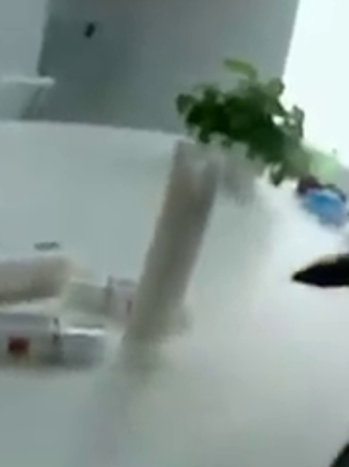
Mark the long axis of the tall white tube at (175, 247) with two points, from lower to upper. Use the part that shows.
(143, 349) and (203, 145)
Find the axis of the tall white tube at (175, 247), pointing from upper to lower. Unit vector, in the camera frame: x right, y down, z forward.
[-0.27, 0.91, 0.32]
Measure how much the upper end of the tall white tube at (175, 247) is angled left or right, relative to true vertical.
2 degrees left
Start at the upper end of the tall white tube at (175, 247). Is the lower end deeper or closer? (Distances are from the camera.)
deeper
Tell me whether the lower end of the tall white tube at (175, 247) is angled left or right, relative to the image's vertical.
left
